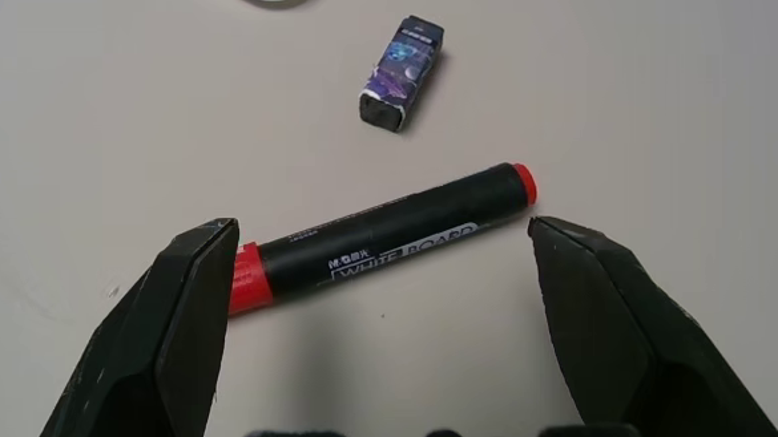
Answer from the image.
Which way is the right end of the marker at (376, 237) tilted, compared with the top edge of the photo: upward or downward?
up
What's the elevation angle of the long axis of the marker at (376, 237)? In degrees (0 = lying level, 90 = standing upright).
2°
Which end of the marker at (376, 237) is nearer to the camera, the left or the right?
left
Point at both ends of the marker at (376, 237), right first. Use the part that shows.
(534, 182) and (222, 292)
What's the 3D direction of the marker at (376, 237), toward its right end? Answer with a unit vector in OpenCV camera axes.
(0.92, -0.32, 0.21)
